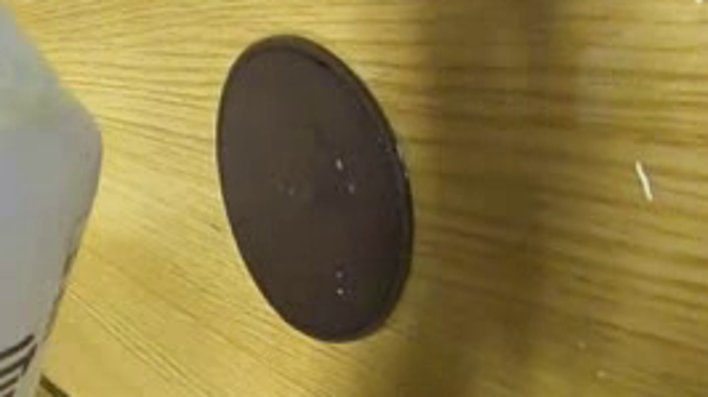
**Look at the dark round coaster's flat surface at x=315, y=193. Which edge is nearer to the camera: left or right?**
Right.

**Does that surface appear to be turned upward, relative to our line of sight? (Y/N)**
N

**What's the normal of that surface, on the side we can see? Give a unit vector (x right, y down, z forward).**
[-0.76, 0.23, -0.60]

